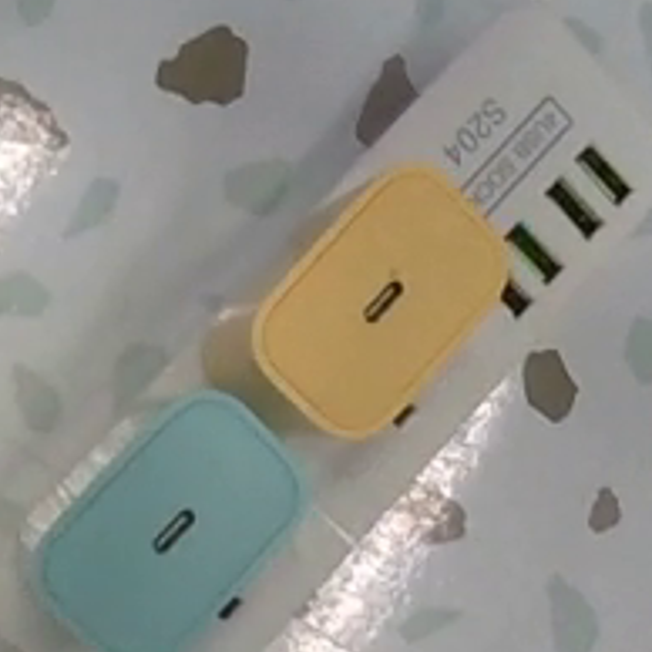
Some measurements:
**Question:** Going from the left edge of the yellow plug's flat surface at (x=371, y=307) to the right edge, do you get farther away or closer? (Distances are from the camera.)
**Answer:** Farther away

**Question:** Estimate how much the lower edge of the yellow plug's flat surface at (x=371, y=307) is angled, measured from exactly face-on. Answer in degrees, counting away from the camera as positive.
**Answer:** -5

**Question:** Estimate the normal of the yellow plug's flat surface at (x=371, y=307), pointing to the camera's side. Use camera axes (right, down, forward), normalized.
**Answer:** x=0.28, y=-0.08, z=-0.96

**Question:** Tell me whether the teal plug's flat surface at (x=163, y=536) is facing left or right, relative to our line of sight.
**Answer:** Right

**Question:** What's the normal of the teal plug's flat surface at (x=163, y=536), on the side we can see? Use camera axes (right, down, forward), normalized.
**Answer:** x=0.26, y=-0.11, z=-0.96

